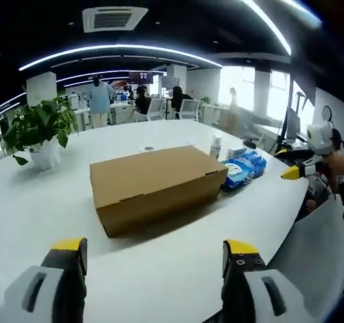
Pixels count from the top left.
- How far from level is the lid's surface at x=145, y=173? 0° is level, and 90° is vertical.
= 1°.
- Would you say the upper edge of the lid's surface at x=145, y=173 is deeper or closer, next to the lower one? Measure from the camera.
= Deeper.
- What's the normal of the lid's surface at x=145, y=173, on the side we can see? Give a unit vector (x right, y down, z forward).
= [0.06, -0.88, -0.46]
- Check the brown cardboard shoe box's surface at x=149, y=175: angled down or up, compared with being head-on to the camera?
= Up.
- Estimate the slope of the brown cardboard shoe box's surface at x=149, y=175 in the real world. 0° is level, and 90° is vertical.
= 1°.
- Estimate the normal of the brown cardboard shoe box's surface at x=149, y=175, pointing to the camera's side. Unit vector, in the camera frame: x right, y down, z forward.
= [0.06, -0.88, -0.46]
